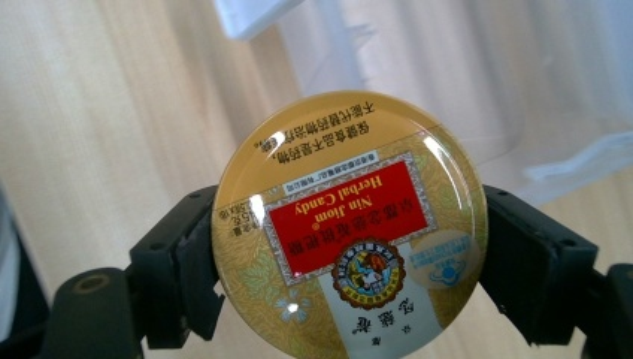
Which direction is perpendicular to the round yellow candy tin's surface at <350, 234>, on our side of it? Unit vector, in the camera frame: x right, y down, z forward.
(0.03, 0.05, -1.00)
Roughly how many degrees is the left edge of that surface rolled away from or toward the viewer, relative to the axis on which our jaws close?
1 degree toward the viewer
